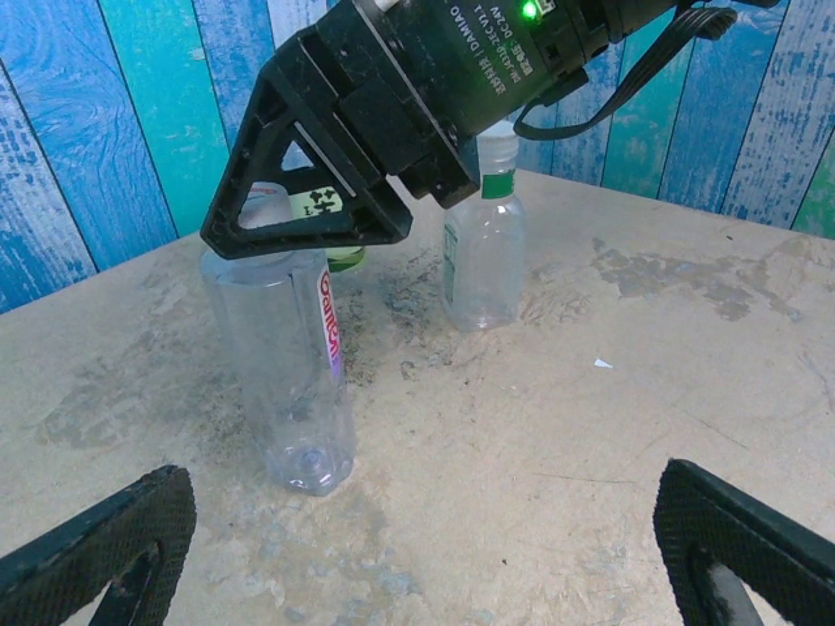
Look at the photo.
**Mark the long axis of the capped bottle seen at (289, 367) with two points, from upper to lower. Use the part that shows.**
(259, 240) and (319, 496)

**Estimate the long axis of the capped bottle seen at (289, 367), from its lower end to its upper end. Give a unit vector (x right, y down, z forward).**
(-0.01, -0.79, -0.62)

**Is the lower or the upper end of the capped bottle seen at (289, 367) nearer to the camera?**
Upper.

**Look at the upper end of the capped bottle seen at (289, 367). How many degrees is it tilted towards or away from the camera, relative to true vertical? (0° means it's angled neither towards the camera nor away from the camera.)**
3° towards.

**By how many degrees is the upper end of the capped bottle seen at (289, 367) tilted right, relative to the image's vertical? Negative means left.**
-13

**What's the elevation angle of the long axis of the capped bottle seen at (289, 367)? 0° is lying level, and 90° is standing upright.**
87°.

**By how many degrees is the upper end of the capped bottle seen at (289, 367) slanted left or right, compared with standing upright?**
0°.

